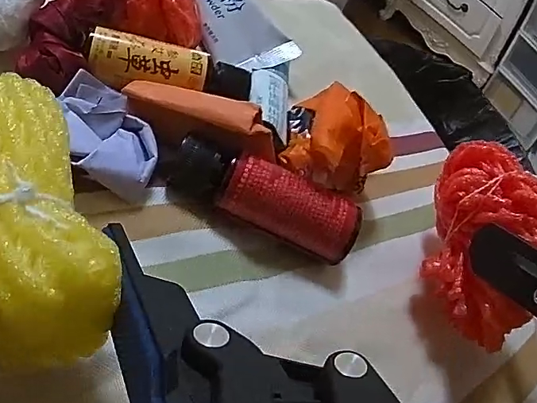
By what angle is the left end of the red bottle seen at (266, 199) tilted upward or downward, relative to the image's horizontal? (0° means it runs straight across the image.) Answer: 25 deg up.
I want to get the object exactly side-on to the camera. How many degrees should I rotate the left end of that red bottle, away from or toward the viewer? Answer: Turn it 7 deg away from the viewer.
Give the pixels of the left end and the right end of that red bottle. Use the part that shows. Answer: (174, 157) and (355, 241)
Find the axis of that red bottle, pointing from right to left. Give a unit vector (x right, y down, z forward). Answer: x=-0.90, y=-0.41, z=-0.12
